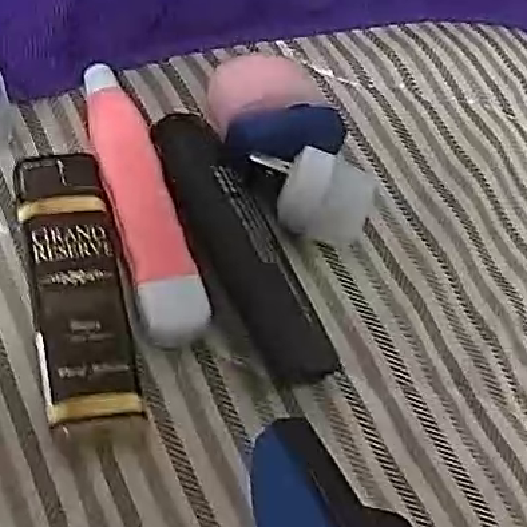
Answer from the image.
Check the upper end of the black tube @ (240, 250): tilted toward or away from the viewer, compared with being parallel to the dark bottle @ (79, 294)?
Toward
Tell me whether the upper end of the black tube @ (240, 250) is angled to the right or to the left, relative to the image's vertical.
Left
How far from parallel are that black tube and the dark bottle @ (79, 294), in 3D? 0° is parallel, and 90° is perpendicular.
14°
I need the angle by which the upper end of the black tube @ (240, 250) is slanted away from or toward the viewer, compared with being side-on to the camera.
Away by 20°
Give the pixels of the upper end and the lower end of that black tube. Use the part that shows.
(165, 116) and (311, 386)
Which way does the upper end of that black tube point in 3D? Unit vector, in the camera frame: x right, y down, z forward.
x=-0.46, y=-0.83, z=0.30
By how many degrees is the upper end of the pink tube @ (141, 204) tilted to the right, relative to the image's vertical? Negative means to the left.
-18
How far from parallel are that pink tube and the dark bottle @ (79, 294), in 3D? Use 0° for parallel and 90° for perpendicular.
3°
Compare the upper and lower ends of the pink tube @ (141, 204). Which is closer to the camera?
Lower
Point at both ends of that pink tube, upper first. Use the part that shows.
(95, 65) and (185, 345)
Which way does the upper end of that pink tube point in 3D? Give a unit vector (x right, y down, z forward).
x=-0.33, y=-0.84, z=0.43
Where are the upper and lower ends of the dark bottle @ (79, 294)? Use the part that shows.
(53, 152) and (104, 435)
